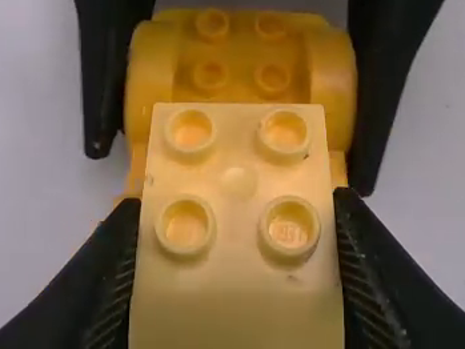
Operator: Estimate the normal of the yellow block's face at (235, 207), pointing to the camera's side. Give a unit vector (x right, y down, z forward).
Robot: x=0.00, y=-0.41, z=-0.91
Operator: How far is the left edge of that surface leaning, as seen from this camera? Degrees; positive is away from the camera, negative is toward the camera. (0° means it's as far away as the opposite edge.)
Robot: 0
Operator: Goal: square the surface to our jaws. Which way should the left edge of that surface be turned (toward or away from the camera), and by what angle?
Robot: 0 degrees.
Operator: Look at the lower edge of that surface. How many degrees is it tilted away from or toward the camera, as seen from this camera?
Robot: 21 degrees toward the camera.
